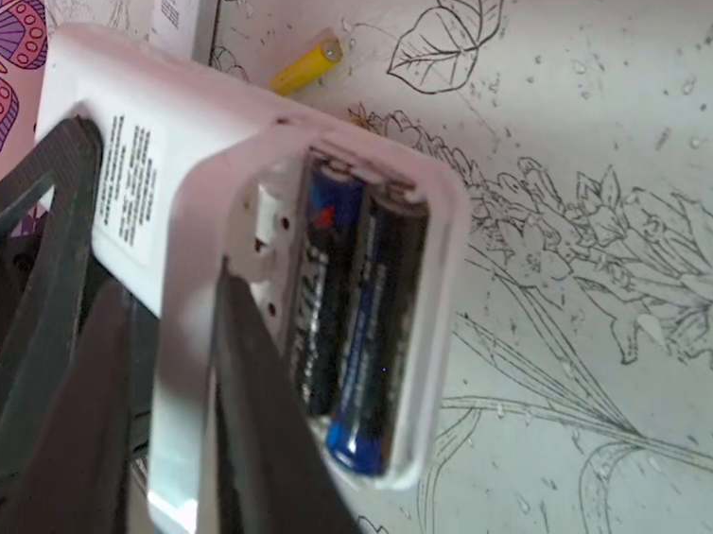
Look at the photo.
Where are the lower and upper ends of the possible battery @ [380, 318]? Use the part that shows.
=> [359, 474] and [398, 183]
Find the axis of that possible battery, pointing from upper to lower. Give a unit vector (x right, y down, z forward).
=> (-0.19, 0.91, 0.37)
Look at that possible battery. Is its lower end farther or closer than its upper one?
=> farther
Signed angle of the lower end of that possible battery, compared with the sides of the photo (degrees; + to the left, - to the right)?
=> 8
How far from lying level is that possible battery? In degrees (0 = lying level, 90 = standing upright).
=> 10°
